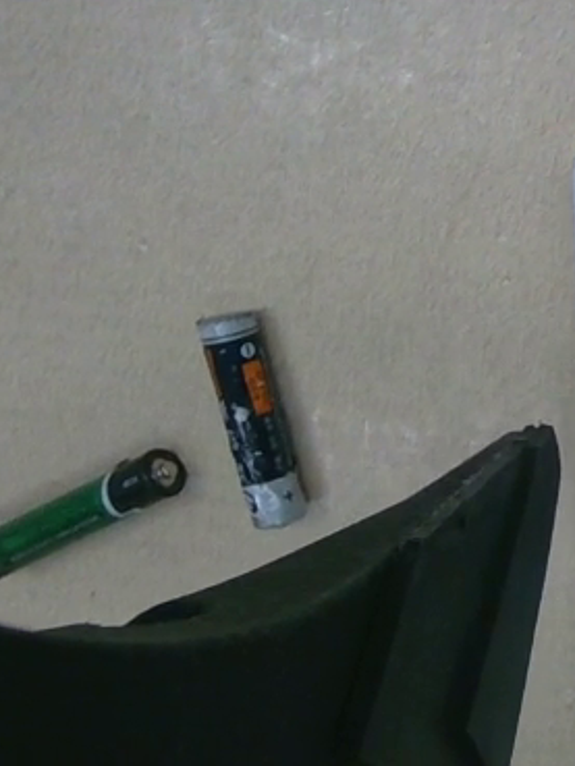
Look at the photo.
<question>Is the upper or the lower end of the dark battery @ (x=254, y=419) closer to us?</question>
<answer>upper</answer>
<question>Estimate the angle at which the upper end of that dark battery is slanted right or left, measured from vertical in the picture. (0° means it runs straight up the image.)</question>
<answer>14° left</answer>
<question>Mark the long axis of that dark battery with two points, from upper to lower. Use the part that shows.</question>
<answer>(x=227, y=313) and (x=281, y=525)</answer>
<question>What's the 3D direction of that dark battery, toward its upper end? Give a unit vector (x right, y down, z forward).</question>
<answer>(-0.23, -0.96, -0.17)</answer>
